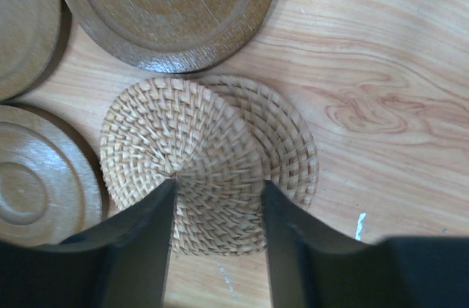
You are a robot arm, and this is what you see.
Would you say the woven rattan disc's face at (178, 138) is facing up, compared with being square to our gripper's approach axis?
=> Yes
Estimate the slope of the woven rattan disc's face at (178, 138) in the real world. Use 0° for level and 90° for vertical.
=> 13 degrees
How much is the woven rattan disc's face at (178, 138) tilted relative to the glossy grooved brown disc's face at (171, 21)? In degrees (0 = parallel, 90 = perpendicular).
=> 13 degrees
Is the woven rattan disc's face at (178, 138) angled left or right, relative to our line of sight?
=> Left
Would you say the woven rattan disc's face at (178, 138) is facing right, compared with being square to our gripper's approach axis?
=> No
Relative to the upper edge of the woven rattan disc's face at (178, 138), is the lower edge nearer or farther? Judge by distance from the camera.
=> Farther
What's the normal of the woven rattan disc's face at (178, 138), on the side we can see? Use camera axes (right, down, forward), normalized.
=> (-0.26, 0.18, -0.95)
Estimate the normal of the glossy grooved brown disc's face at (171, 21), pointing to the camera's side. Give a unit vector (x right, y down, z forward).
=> (-0.04, 0.26, -0.96)
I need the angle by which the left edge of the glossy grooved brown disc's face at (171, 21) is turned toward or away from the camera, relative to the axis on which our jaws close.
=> 3 degrees away from the camera
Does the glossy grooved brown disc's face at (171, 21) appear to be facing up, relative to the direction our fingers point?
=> Yes
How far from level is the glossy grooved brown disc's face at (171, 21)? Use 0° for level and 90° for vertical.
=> 0 degrees
